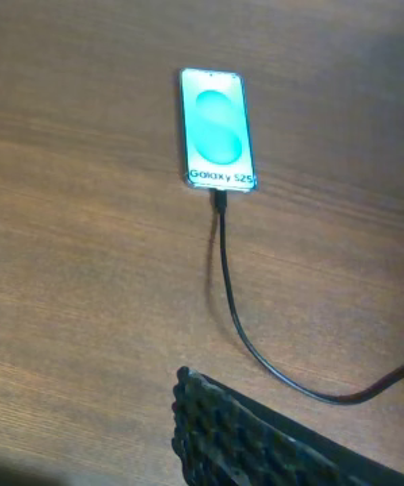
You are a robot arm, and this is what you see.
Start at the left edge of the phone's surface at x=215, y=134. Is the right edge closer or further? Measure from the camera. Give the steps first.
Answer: Normal (right, down, forward): (0.46, -0.34, -0.82)
Result: further
